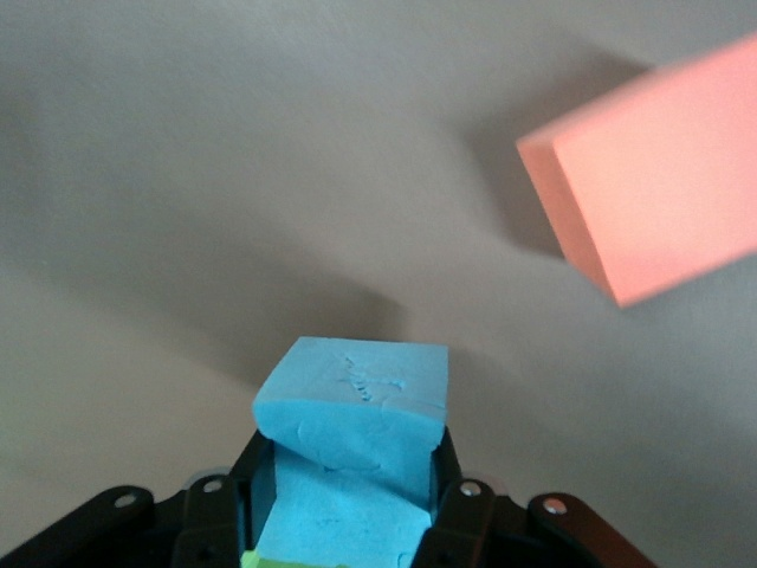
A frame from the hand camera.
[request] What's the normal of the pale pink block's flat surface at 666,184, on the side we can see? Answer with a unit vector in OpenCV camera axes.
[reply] x=-0.13, y=0.29, z=-0.95
